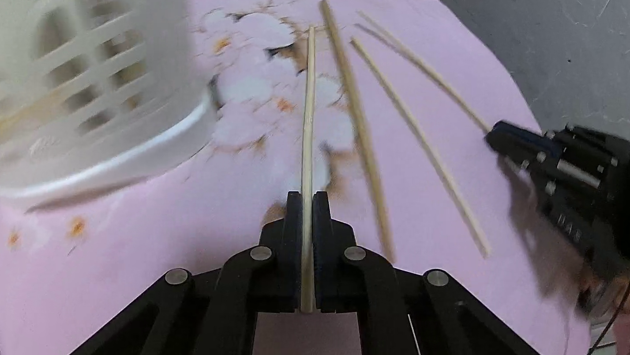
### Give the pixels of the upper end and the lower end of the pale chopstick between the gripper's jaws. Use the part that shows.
column 310, row 26 and column 305, row 313

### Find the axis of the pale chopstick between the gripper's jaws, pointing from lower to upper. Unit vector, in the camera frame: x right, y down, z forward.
x=0.00, y=-0.85, z=0.52

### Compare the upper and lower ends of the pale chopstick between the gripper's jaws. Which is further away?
the upper end

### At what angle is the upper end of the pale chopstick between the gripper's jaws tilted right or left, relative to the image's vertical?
1° right

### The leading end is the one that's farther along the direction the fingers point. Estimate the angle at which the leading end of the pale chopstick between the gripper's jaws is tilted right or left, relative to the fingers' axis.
2° right

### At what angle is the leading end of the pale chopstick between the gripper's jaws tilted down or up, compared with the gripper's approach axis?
33° up

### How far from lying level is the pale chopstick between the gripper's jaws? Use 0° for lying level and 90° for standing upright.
7°

